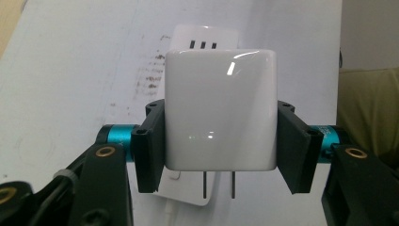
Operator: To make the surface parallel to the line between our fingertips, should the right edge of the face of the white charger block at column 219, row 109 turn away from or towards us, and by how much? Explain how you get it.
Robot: Normal (right, down, forward): (0.00, 0.04, -1.00)
Line between the fingertips: (1.00, 0.00, 0.00)
Result: 0°.
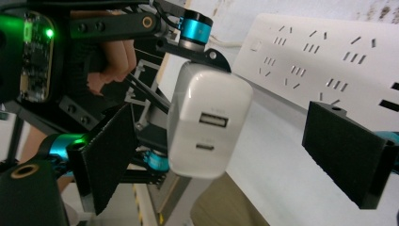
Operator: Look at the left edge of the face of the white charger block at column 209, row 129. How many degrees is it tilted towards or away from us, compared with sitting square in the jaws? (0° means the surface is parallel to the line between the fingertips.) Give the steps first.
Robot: Normal (right, down, forward): (0.09, 0.37, -0.92)
Line between the fingertips: (1.00, 0.01, 0.01)
Result: Towards us by 5°.
